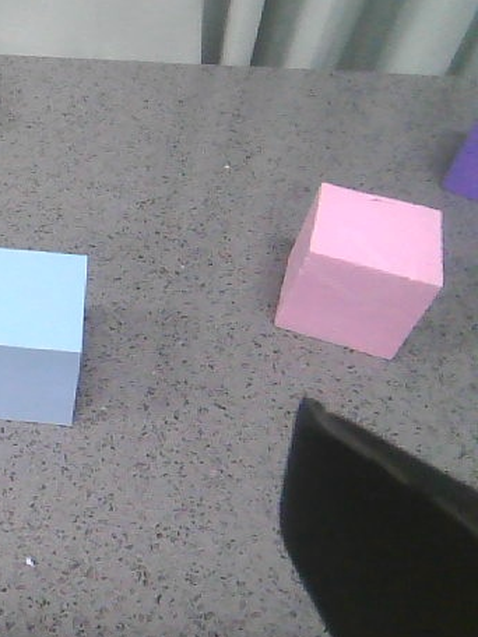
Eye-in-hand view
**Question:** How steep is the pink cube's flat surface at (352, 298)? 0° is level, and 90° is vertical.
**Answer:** 90 degrees

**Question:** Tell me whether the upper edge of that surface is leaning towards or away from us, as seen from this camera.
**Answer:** Towards us

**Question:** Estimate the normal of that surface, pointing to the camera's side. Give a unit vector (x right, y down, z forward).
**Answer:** [-0.18, 0.70, -0.69]

